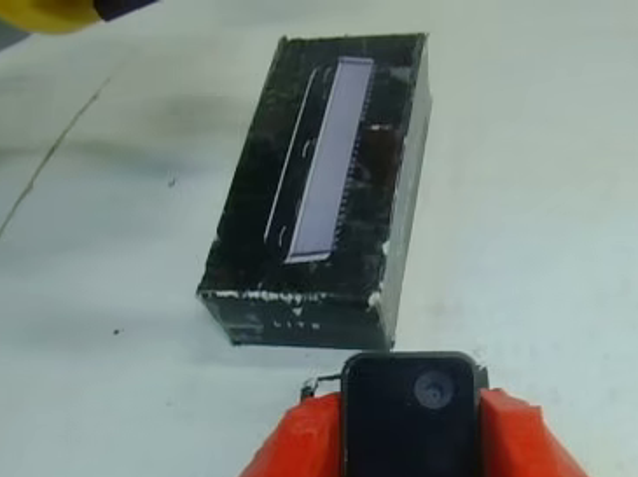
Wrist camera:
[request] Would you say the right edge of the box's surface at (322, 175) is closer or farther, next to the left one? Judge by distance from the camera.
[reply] closer
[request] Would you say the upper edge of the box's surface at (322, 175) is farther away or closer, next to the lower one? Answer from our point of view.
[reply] farther away
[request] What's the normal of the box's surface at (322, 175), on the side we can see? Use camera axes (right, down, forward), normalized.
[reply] (-0.23, -0.68, -0.70)
